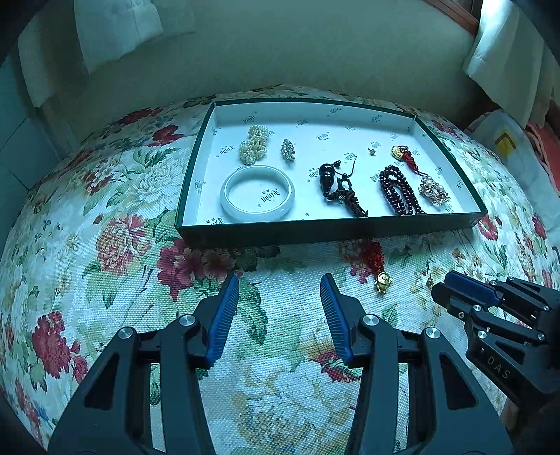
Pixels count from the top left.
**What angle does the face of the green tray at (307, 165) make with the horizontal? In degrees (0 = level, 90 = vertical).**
0 degrees

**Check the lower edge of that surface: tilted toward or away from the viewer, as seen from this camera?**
toward

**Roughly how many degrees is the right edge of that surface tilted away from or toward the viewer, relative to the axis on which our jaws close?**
away by 1 degree

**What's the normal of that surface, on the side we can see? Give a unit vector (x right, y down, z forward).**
(0.04, -0.54, -0.84)

